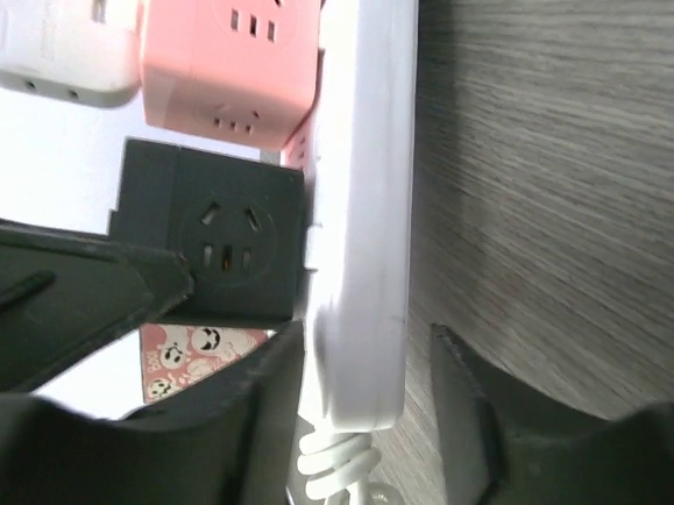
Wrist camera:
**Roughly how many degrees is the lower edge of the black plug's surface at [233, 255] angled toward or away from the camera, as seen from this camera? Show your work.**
Normal (right, down, forward): (0.35, -0.09, -0.93)
Result: 5° toward

